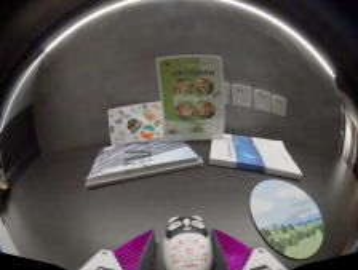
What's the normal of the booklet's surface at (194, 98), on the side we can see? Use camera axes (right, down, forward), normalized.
[-0.03, 0.30, -0.95]
